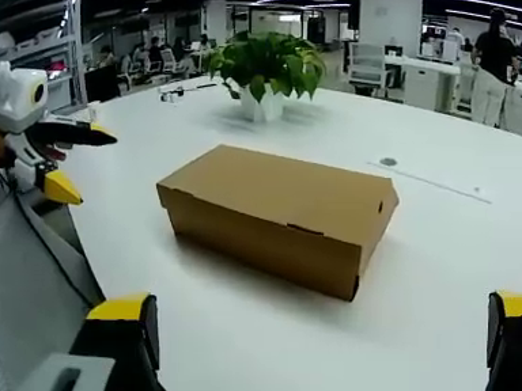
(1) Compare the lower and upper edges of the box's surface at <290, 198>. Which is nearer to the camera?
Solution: Lower.
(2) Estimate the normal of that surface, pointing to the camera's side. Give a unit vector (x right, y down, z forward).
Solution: x=-0.08, y=-0.85, z=-0.52
